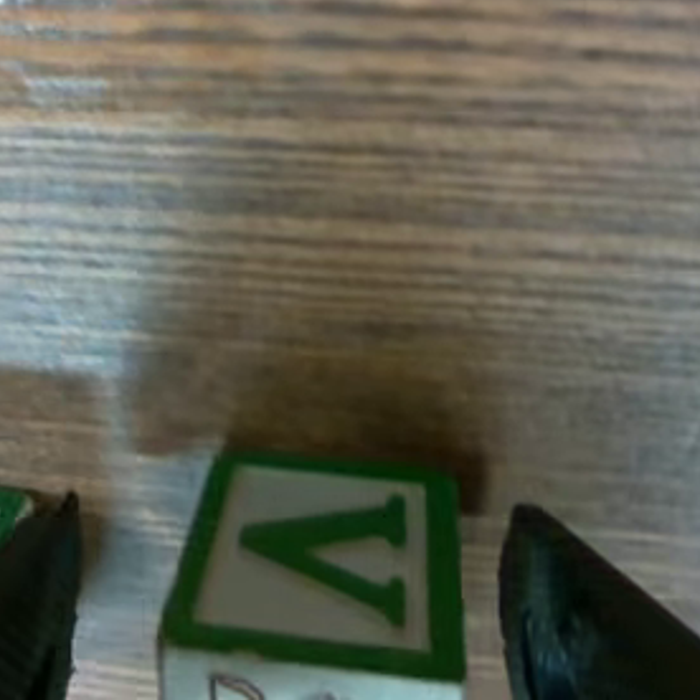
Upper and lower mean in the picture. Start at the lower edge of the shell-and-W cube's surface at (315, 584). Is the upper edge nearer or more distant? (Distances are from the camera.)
more distant

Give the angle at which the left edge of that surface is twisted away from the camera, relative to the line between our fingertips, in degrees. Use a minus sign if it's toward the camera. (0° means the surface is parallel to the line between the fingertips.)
-1

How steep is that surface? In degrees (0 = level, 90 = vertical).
87°

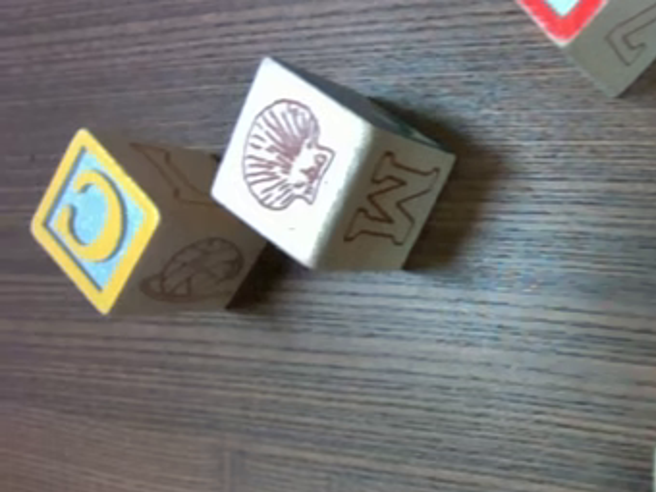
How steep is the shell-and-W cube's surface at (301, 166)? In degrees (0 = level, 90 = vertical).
3°

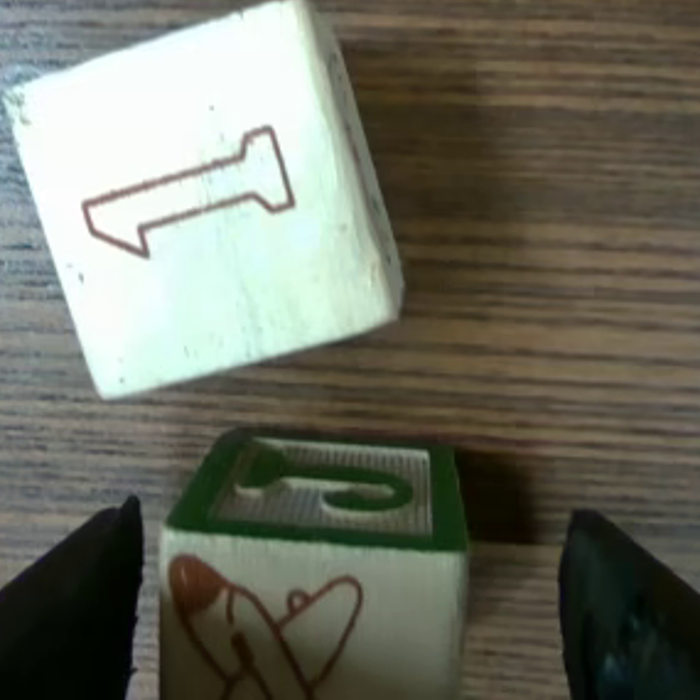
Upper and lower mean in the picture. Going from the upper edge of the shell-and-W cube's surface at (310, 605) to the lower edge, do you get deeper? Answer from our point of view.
yep

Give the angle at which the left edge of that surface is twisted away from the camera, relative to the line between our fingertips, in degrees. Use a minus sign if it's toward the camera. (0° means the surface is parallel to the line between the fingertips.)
2

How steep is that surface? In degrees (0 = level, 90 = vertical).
2°

